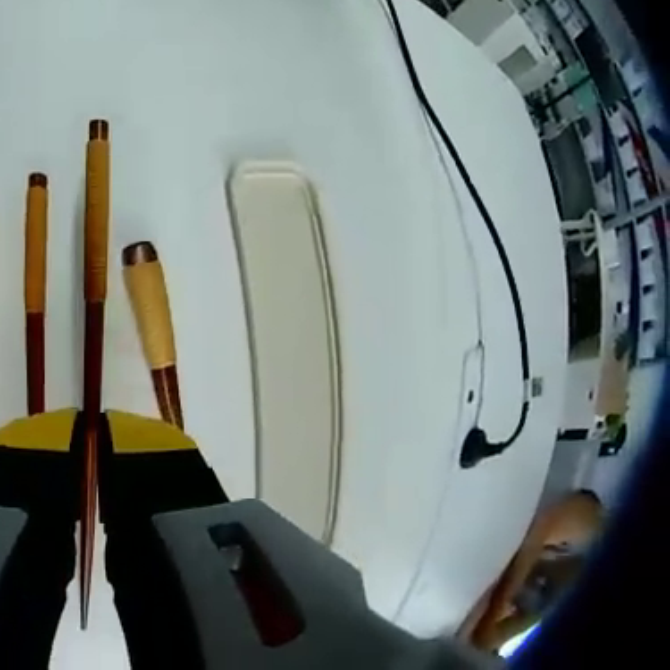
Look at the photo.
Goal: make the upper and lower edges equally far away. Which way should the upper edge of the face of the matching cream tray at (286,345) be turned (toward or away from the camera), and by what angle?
turn it 3 degrees away from the camera

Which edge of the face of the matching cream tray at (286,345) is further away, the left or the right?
the right edge

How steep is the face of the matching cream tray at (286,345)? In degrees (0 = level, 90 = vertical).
1 degree

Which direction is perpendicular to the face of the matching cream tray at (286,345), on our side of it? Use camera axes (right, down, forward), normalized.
(0.68, 0.01, -0.74)

